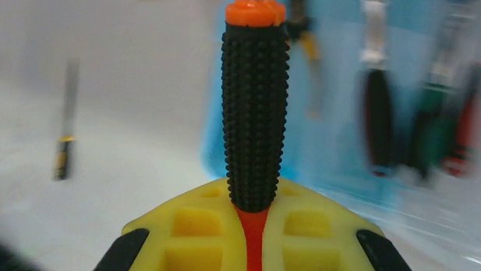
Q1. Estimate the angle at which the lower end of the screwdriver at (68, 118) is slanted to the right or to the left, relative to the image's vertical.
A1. Left by 5 deg.

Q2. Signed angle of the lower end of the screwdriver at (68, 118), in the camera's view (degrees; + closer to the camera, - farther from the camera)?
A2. -6

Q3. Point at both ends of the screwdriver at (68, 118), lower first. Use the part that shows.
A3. (63, 179) and (74, 58)

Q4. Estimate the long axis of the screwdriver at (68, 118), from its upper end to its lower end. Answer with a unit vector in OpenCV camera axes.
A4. (-0.07, 0.99, 0.13)

